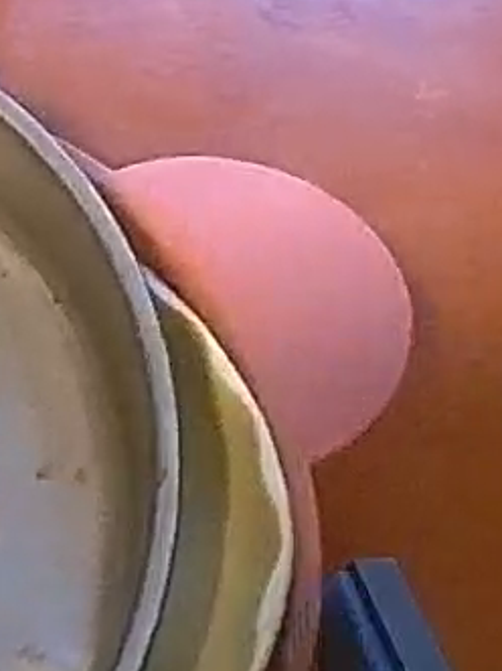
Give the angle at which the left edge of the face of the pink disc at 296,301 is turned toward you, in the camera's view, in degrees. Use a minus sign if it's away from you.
5
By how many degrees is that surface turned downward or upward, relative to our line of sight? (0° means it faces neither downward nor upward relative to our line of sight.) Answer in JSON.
{"direction": "up", "degrees": 33}
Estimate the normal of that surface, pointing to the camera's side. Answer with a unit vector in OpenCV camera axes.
(0.04, -0.51, -0.86)
